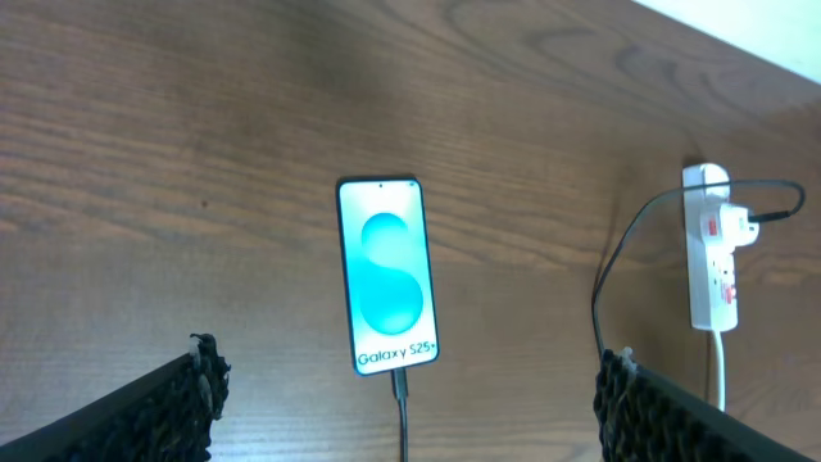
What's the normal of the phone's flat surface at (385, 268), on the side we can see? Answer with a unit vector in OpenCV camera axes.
(0.36, -0.09, -0.93)
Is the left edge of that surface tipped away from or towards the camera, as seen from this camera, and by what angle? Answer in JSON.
{"direction": "towards", "degrees": 18}
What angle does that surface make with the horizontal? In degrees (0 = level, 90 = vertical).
2 degrees
